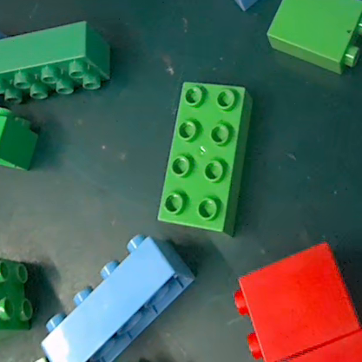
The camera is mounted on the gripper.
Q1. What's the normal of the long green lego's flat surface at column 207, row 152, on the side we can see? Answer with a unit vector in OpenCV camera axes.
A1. [-0.30, -0.22, -0.93]

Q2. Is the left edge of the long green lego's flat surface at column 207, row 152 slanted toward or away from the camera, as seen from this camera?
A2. Away

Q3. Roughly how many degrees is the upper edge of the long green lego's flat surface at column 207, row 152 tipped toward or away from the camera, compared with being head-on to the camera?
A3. 15° away

